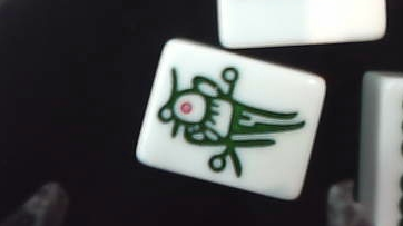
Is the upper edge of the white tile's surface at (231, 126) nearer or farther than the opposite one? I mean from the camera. nearer
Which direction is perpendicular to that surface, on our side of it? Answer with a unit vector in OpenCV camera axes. x=-0.06, y=0.17, z=-0.98
